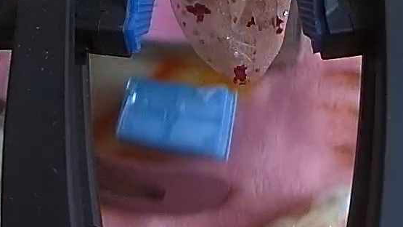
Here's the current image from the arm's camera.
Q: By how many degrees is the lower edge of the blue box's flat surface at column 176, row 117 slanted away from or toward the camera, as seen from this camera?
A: 8° toward
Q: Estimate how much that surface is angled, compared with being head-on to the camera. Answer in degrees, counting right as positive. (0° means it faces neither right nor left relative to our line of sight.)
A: -12
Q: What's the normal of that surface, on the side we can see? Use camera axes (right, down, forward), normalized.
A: x=-0.16, y=-0.14, z=-0.98
